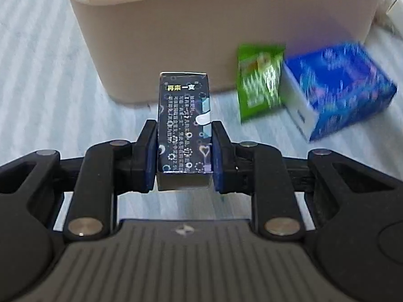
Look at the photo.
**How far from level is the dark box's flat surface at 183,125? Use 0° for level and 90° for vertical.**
7 deg

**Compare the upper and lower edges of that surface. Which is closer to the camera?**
the lower edge

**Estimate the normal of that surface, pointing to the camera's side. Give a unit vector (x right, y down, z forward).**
x=0.02, y=-0.41, z=-0.91

